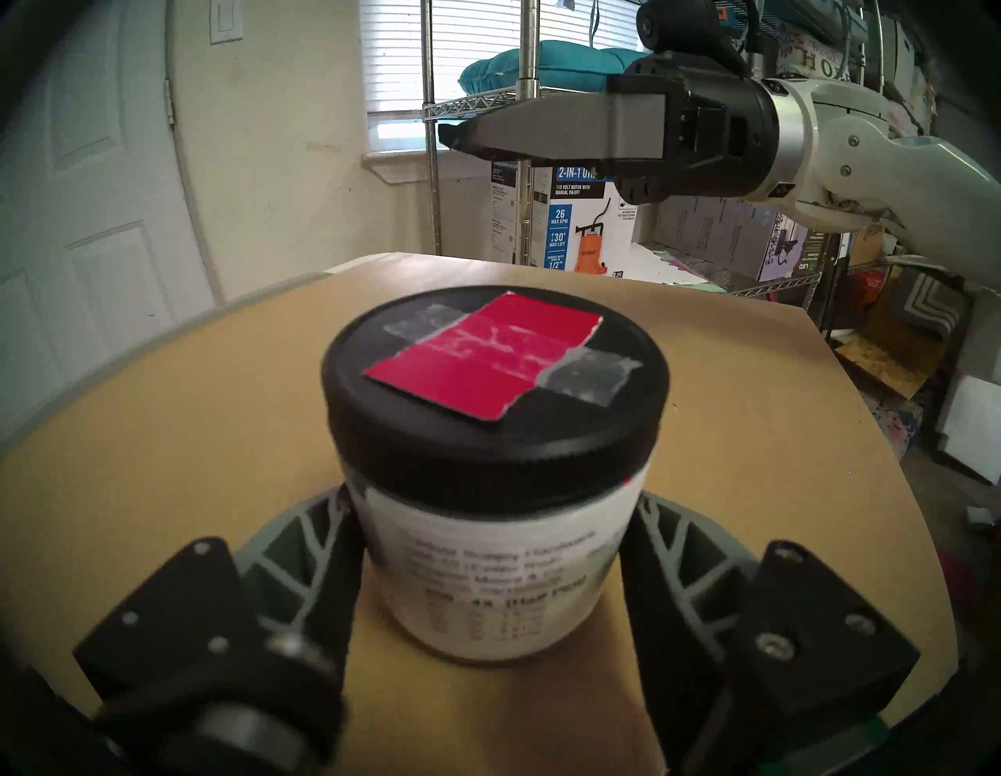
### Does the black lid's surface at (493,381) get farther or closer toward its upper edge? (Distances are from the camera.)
farther

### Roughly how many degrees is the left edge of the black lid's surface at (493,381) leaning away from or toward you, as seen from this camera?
toward by 5 deg

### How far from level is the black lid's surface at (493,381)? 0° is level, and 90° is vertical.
6 deg

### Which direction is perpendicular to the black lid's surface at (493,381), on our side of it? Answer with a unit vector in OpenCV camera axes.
x=0.06, y=-0.77, z=-0.63

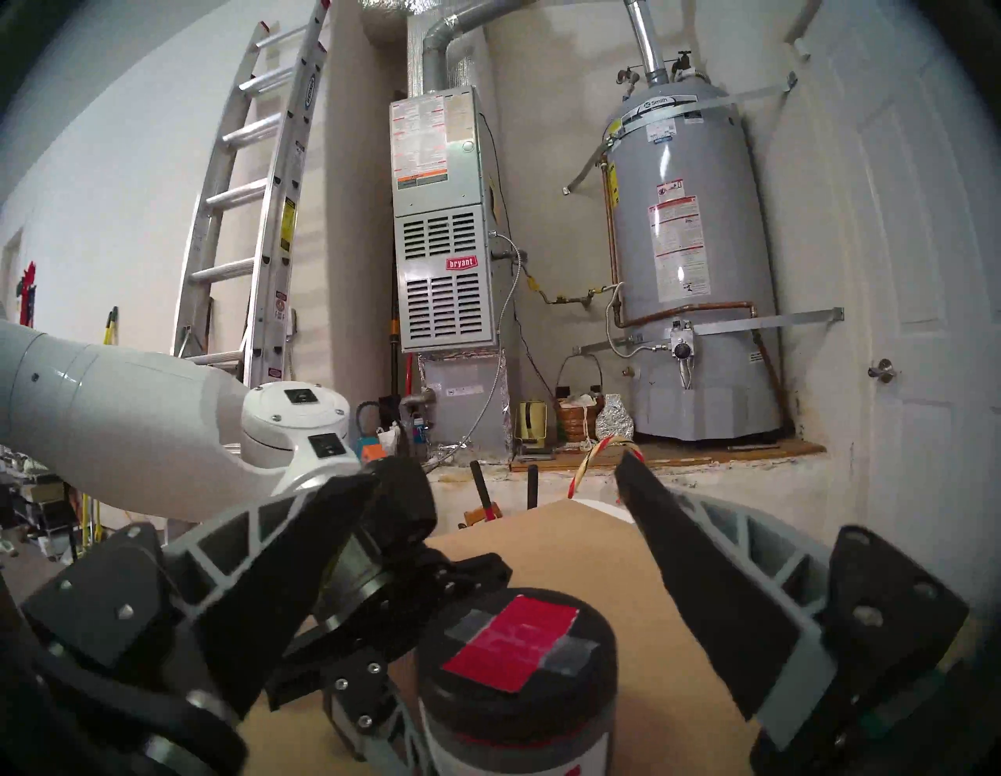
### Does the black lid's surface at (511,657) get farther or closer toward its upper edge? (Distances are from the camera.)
farther

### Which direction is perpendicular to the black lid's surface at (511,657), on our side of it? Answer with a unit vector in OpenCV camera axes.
x=-0.06, y=-1.00, z=-0.06

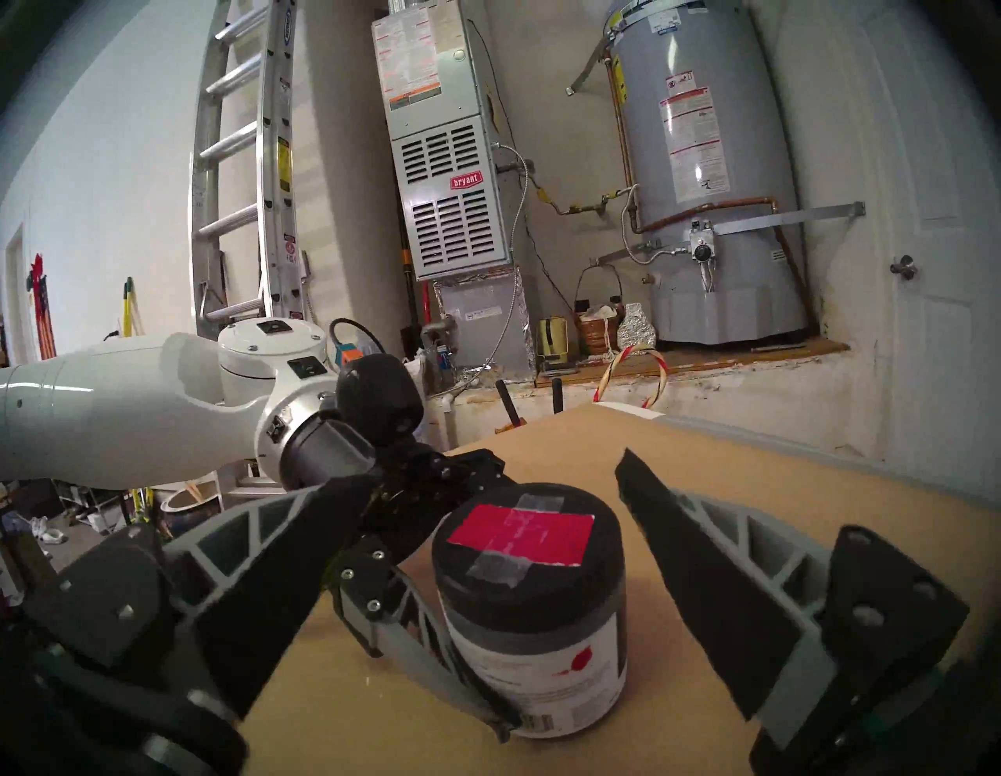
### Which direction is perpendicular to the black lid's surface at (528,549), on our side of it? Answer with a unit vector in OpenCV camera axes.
x=-0.17, y=-0.94, z=-0.30

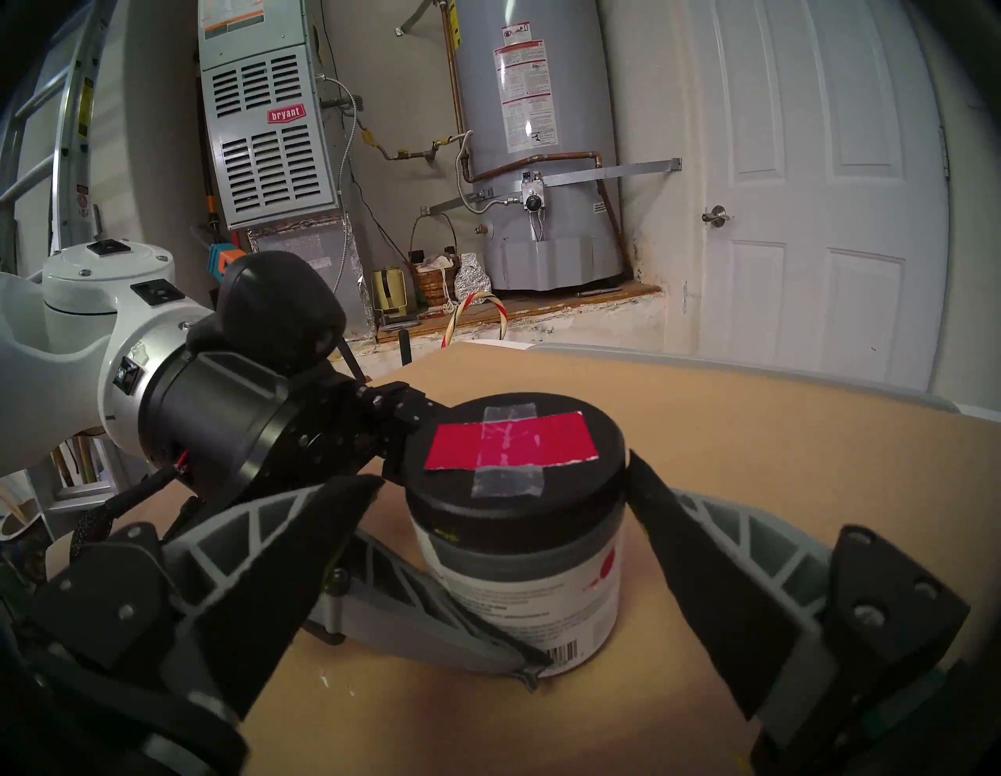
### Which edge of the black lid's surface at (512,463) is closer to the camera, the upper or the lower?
lower

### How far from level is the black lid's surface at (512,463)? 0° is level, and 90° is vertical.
4 deg

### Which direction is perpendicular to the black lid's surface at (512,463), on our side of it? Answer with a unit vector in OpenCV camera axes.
x=-0.09, y=-0.87, z=-0.48

